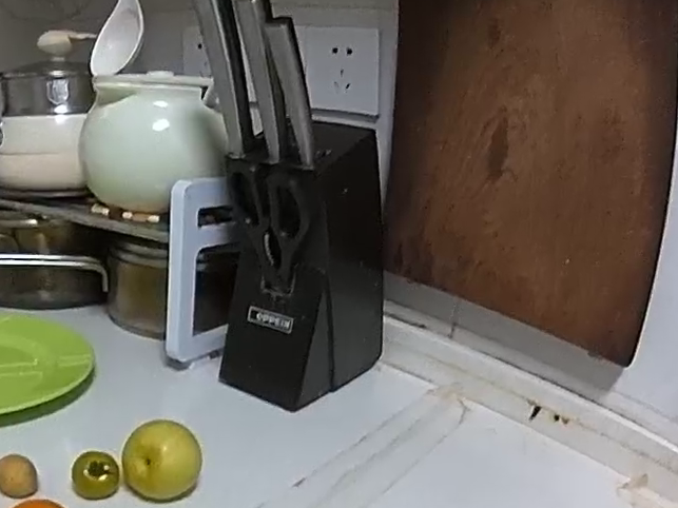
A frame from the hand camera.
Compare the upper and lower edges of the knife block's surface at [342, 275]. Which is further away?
the lower edge
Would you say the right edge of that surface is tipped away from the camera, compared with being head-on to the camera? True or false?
true
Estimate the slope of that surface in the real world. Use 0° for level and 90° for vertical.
90 deg
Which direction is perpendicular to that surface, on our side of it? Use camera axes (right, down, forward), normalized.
[0.87, 0.22, -0.43]
